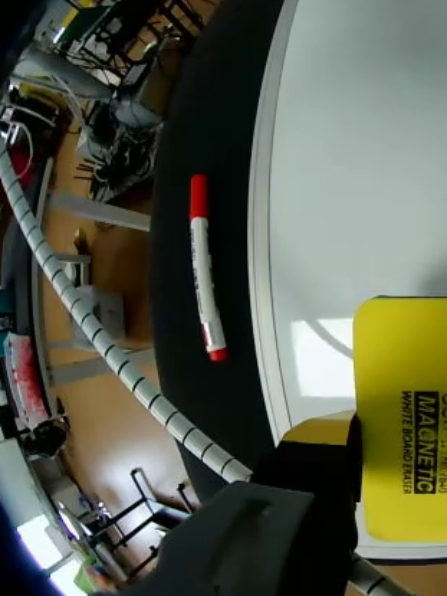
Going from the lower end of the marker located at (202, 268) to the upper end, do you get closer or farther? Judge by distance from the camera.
Farther

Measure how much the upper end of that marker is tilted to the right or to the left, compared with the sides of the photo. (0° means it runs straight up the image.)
Left by 6 degrees

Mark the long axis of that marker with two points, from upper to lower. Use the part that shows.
(198, 174) and (218, 361)

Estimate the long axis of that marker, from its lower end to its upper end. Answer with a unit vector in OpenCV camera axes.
[-0.17, -0.98, 0.11]

